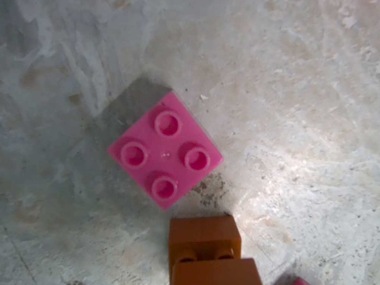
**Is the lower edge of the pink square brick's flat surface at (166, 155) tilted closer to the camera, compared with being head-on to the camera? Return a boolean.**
false

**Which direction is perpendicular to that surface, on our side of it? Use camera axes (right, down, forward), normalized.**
x=0.03, y=0.23, z=-0.97

